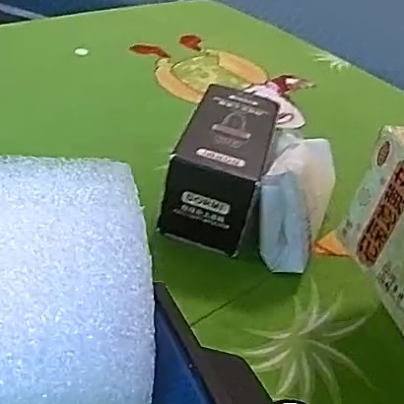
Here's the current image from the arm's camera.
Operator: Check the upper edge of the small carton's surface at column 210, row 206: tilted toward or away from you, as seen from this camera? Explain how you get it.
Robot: Normal (right, down, forward): x=-0.20, y=0.46, z=-0.86
Result: toward me
